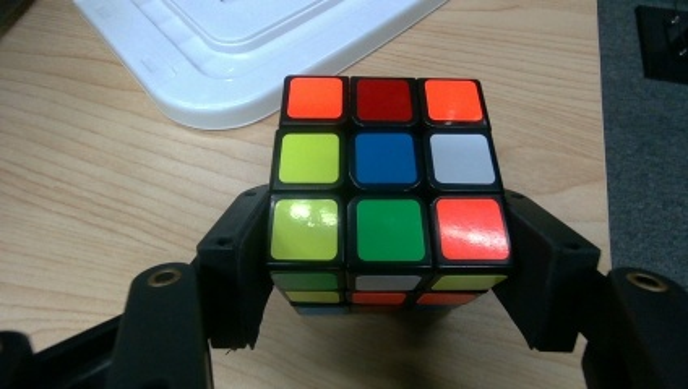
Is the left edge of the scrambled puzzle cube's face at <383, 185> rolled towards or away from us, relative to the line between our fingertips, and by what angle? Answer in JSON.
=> {"direction": "towards", "degrees": 3}
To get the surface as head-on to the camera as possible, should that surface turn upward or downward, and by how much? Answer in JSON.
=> {"turn": "down", "degrees": 22}
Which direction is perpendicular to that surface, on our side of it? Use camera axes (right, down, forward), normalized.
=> x=0.05, y=-0.35, z=-0.94
